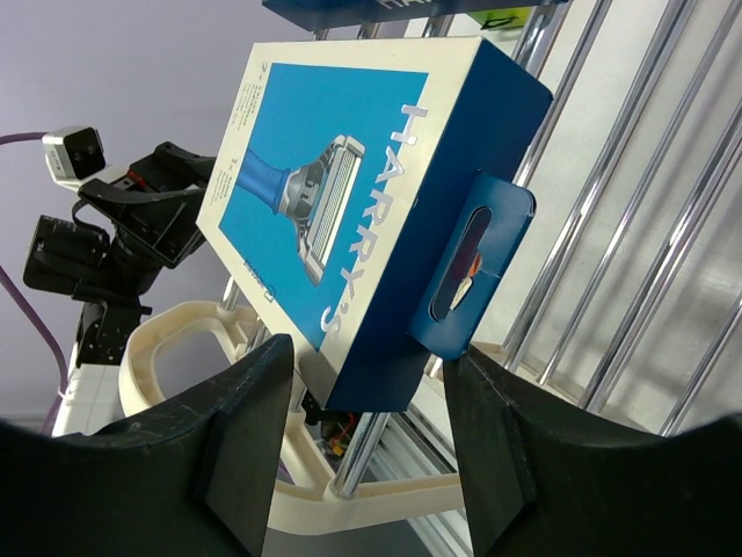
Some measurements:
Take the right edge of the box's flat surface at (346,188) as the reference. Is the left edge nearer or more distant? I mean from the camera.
more distant
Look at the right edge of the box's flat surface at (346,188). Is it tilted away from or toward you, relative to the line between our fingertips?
toward
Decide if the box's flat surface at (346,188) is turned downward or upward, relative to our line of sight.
up
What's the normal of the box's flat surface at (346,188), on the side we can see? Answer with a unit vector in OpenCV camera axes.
[-0.77, -0.17, -0.62]
